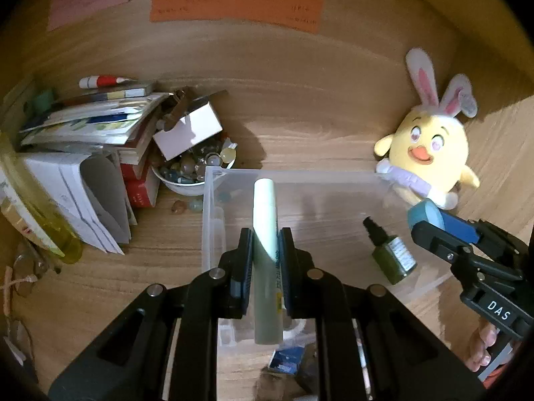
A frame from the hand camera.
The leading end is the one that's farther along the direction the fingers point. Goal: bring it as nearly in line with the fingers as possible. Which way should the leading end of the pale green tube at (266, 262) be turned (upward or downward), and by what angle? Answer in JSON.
{"turn": "down", "degrees": 38}
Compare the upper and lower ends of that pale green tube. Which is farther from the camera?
The upper end
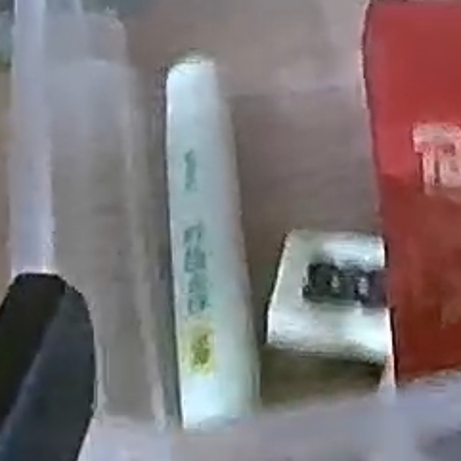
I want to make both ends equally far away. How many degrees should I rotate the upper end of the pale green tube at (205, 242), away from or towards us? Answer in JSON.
{"turn": "towards", "degrees": 44}
